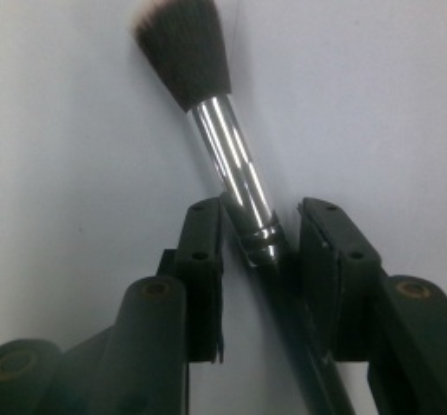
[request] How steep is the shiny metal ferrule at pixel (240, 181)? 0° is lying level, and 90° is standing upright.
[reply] 1 deg
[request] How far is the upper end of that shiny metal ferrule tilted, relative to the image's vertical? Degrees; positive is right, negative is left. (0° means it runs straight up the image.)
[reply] -20
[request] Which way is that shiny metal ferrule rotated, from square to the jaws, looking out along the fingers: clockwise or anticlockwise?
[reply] anticlockwise
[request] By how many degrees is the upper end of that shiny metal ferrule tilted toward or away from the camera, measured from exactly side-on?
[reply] away by 3 deg
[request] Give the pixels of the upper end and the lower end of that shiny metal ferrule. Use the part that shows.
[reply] (210, 98) and (269, 263)
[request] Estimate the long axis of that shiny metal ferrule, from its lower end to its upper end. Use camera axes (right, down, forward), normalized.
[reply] [-0.34, -0.94, 0.00]
